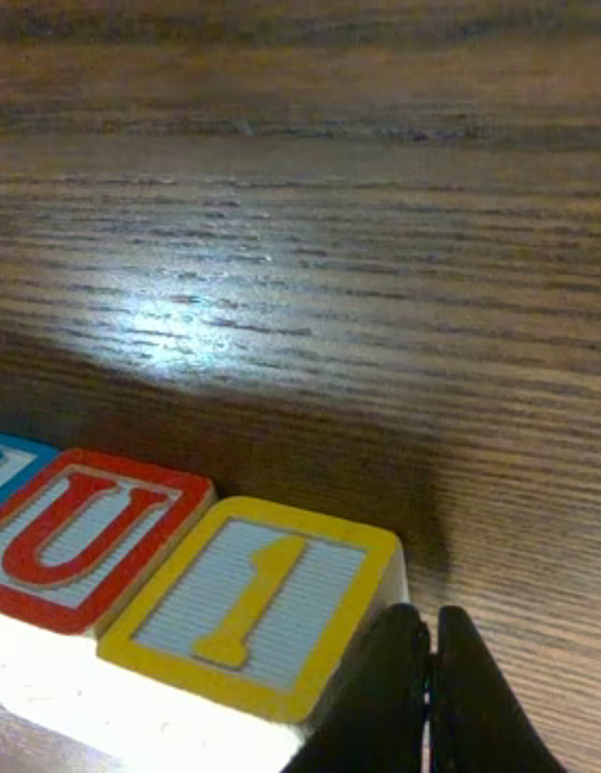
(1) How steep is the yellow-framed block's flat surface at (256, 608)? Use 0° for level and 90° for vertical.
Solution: 87°
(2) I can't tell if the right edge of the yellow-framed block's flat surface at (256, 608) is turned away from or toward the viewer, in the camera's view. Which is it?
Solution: toward
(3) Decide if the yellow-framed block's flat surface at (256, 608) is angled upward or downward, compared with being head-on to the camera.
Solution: up
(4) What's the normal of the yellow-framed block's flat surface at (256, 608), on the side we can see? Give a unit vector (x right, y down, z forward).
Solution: [-0.17, -0.80, -0.57]
